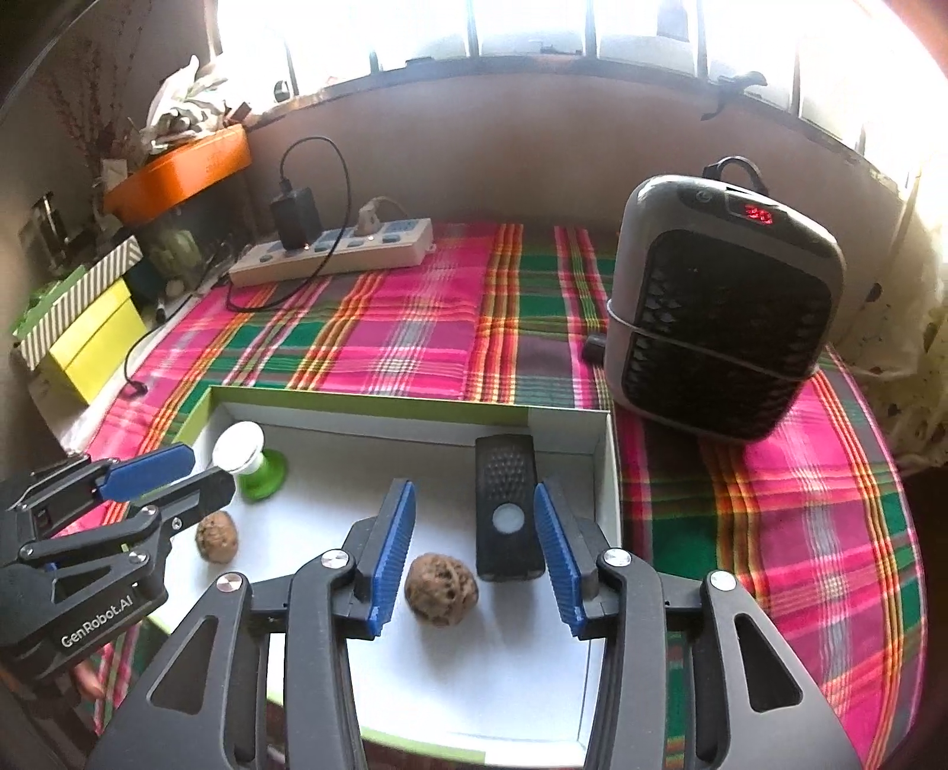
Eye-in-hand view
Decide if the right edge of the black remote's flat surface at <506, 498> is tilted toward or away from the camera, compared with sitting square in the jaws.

Toward the camera

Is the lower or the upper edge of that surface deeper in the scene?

The upper edge

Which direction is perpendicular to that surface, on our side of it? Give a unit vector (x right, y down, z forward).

(-0.13, -0.66, -0.74)

